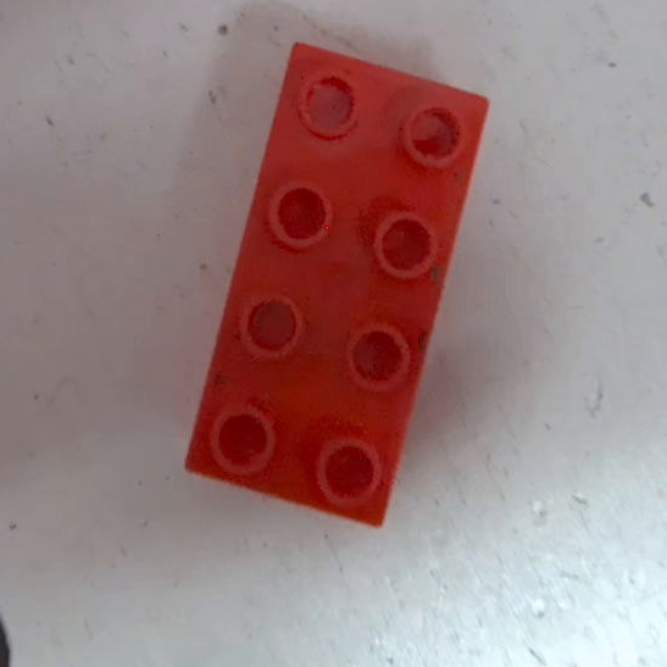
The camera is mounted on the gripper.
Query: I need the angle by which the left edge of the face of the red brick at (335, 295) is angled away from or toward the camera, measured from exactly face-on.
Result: 3° toward the camera.
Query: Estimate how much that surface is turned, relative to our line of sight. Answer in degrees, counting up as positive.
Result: -5
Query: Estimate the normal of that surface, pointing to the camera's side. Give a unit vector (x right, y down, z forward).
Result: x=0.05, y=0.13, z=-0.99
